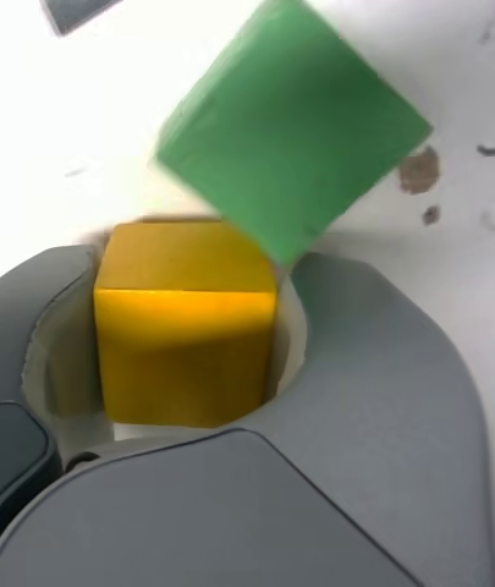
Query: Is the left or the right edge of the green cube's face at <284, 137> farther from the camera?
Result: the right edge
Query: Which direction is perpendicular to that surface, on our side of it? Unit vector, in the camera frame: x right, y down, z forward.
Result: (0.15, 0.33, -0.93)
